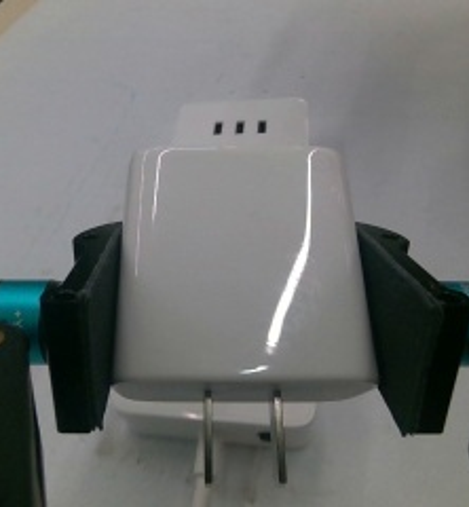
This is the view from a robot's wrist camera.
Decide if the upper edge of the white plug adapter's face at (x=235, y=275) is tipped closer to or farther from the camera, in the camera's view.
farther from the camera

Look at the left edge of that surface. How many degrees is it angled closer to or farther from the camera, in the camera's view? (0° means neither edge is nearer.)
1° farther from the camera

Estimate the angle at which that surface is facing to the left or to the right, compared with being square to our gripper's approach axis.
7° to the left

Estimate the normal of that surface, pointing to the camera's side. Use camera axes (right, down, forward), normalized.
x=-0.02, y=-0.33, z=-0.94

